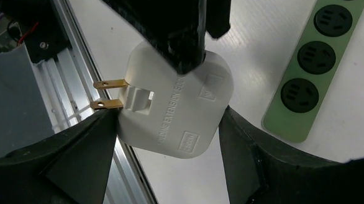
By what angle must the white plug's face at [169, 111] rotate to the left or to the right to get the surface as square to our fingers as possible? 0 degrees
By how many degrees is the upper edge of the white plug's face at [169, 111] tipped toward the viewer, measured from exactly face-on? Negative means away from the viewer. 30
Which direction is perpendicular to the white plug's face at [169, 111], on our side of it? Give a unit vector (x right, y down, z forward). x=0.01, y=0.46, z=-0.89
